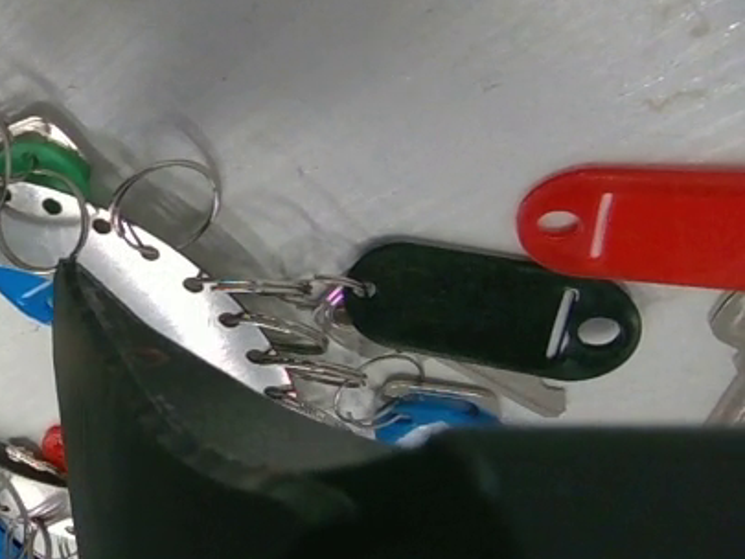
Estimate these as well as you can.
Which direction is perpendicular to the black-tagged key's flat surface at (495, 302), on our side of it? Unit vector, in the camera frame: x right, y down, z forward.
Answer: (0.03, 0.49, -0.87)
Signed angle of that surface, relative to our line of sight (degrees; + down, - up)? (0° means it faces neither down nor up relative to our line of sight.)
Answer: 31
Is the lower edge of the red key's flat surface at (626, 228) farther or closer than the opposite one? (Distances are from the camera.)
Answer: Farther.
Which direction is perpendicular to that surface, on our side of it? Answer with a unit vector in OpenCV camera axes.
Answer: (-0.11, 0.61, -0.79)
